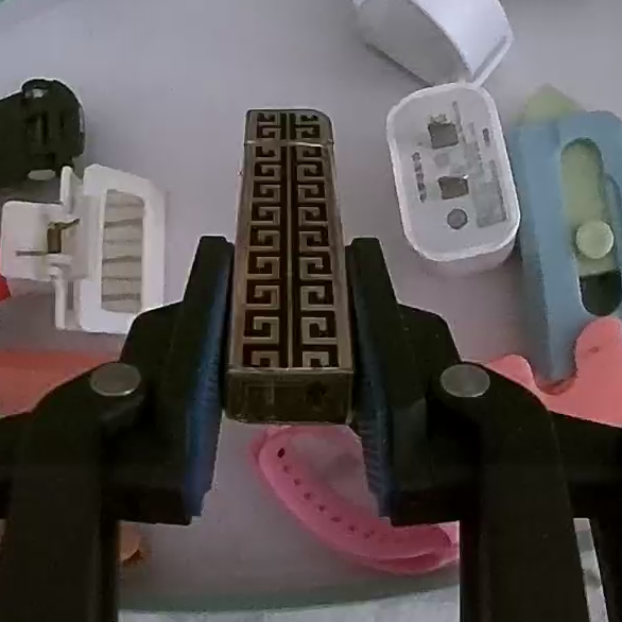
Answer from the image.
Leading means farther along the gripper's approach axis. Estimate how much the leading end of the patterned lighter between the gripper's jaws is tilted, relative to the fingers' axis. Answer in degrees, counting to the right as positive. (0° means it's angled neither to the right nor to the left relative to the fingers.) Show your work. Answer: Ends: upper <284, 108>; lower <294, 426>
Axis, lower to upper (right, down, forward): x=-0.05, y=-0.74, z=0.67
Fingers: x=-0.04, y=-0.57, z=0.82
Result: -1
